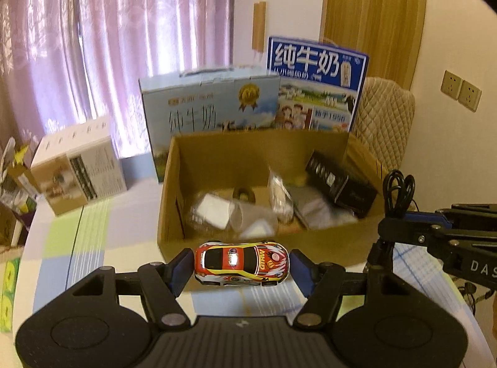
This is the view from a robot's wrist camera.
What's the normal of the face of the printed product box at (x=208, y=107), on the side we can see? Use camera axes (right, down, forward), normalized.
[0.45, 0.60, -0.66]
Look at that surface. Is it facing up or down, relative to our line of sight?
down
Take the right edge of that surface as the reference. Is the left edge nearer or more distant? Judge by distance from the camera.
nearer
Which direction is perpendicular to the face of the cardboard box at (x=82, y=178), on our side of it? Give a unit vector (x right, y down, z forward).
[0.51, 0.59, -0.62]
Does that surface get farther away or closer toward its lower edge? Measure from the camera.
farther away
